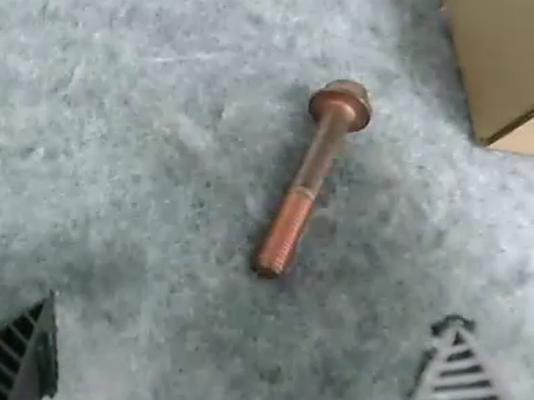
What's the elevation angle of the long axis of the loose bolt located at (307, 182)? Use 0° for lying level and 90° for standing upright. 5 degrees.
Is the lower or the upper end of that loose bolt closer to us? Lower.
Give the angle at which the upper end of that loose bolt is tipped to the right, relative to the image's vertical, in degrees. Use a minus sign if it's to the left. 24
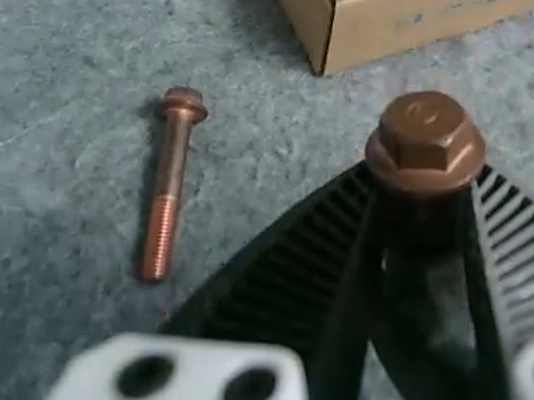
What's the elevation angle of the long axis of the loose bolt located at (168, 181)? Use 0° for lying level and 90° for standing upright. 6 degrees.
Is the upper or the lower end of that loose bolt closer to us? Lower.
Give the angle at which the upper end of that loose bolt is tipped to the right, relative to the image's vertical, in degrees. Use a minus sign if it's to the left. 10
